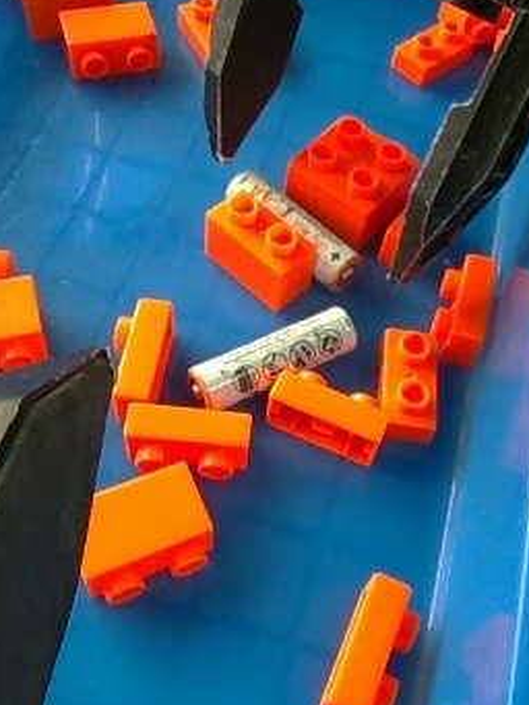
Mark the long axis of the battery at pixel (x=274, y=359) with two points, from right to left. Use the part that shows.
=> (x=353, y=324) and (x=194, y=394)
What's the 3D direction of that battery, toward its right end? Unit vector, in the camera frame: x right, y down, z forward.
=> x=0.88, y=-0.38, z=0.29
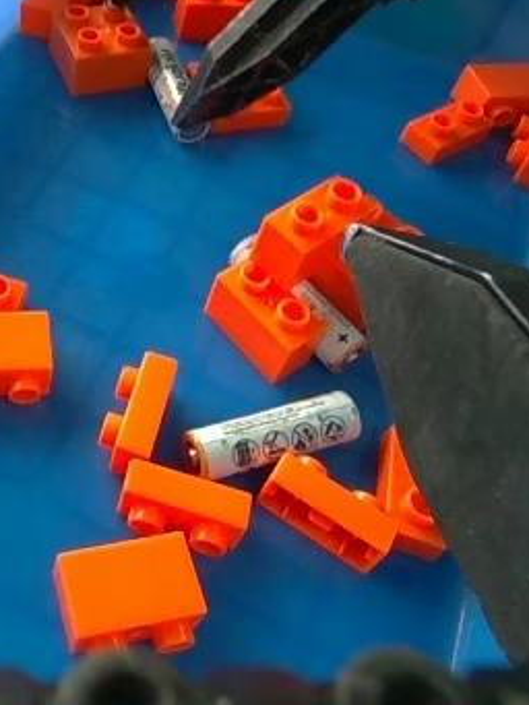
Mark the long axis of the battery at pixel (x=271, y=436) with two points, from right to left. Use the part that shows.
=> (x=357, y=409) and (x=187, y=460)
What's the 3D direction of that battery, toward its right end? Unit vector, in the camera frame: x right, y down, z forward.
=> x=0.87, y=-0.27, z=0.41
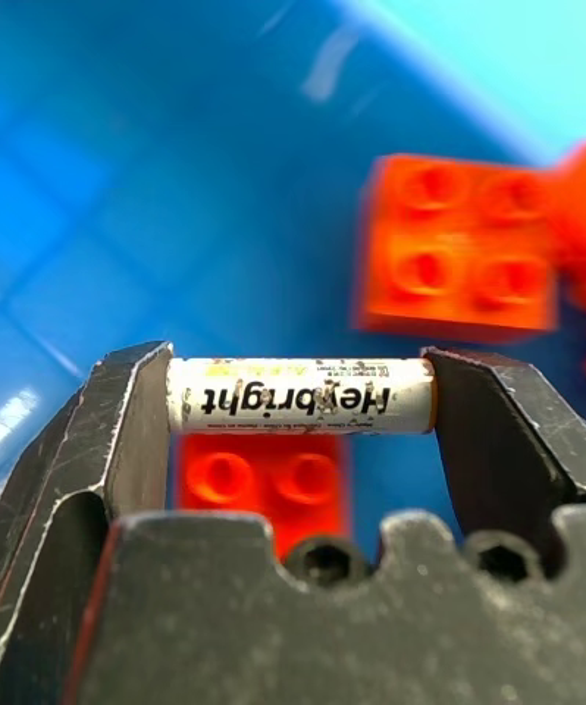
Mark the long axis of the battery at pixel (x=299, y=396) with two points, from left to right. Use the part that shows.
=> (x=167, y=393) and (x=435, y=399)
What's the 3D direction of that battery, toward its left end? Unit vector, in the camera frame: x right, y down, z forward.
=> x=-1.00, y=-0.03, z=-0.09
